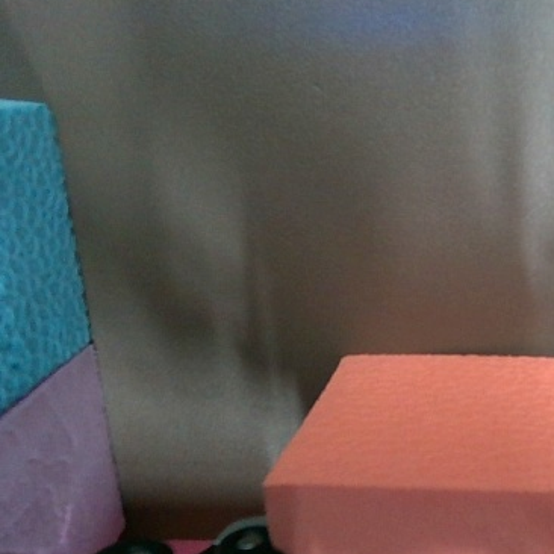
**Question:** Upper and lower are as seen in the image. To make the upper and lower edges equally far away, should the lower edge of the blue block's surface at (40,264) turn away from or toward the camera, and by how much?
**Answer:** Turn it toward the camera by 4 degrees

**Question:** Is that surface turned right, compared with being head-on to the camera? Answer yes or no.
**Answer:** Yes

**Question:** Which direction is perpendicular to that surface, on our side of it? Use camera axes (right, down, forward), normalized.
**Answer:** [0.96, 0.04, -0.27]

